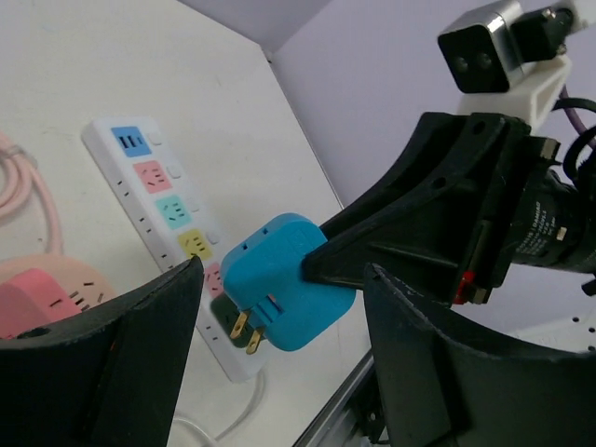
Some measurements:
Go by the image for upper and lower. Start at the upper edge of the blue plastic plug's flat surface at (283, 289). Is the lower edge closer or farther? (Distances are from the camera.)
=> Farther
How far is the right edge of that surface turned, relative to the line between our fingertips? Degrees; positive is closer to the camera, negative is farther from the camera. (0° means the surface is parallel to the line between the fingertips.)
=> -14
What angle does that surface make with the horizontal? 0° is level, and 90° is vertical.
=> 57 degrees
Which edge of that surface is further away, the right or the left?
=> Right
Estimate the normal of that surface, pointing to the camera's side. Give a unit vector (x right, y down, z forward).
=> x=0.24, y=0.23, z=-0.94
